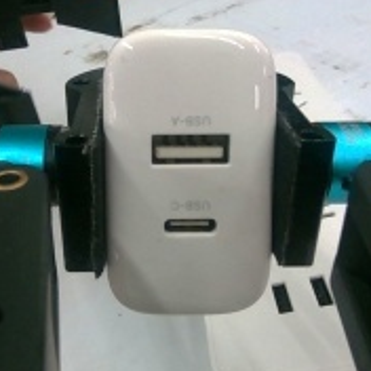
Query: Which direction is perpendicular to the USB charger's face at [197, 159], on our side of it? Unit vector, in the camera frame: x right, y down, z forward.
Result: [0.07, 0.23, -0.97]
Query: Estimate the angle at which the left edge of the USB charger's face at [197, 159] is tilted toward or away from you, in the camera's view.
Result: toward by 6 degrees
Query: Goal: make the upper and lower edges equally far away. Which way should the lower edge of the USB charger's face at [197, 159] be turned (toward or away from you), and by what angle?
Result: turn it toward me by 10 degrees
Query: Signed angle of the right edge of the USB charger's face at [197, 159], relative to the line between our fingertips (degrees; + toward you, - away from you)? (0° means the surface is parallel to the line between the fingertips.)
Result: 2
